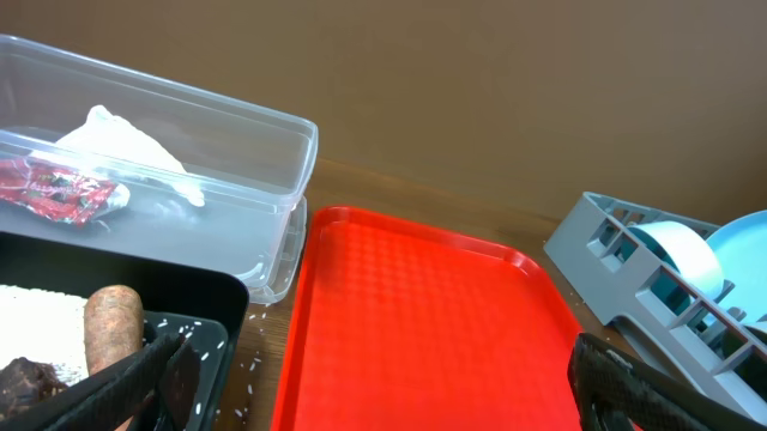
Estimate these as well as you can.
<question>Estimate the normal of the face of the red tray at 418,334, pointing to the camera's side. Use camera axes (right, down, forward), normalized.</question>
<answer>x=0.31, y=-0.82, z=-0.48</answer>
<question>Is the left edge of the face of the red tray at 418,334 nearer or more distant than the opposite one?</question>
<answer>nearer</answer>
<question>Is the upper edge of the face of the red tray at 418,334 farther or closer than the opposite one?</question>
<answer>farther</answer>
